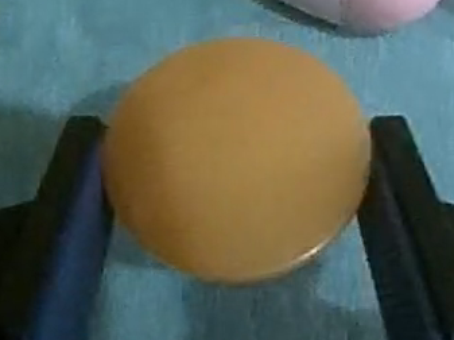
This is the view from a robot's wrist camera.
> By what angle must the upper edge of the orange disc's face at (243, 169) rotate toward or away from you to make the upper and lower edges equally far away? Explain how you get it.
Normal (right, down, forward): [-0.05, -0.34, -0.94]
Result: Turn it 20° toward me
